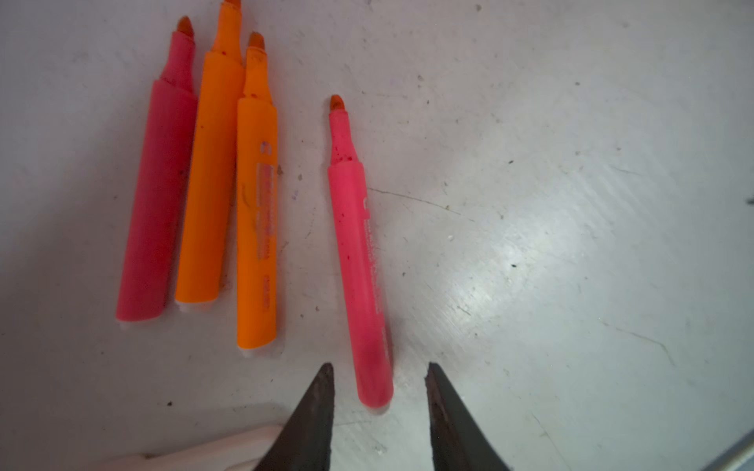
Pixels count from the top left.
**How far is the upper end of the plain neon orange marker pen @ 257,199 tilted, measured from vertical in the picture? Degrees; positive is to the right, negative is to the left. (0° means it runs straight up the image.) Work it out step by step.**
Ends: upper 256,32; lower 257,349
Result: 0

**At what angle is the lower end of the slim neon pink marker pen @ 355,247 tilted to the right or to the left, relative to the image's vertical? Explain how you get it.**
Ends: lower 376,408; upper 335,95
Result: 8° right.

